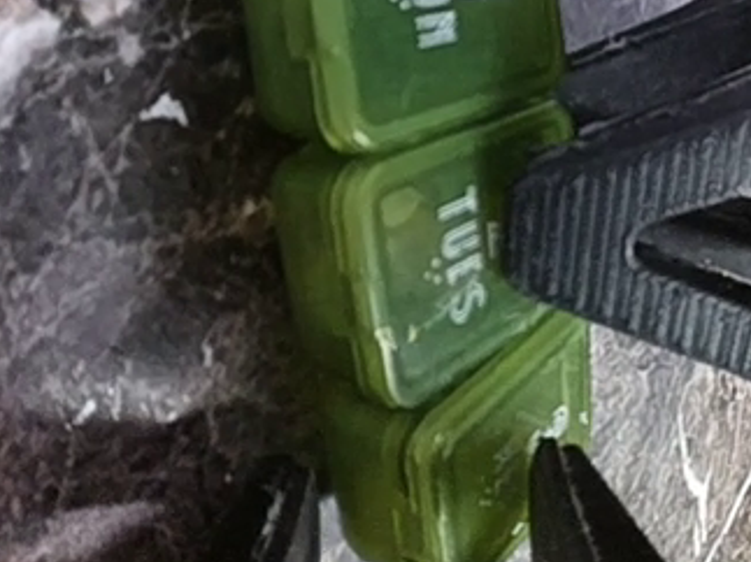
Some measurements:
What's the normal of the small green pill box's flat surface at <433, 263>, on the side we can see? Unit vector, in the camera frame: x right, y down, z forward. [0.69, 0.17, -0.70]
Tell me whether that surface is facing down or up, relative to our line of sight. down
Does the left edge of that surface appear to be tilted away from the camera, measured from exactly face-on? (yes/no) no
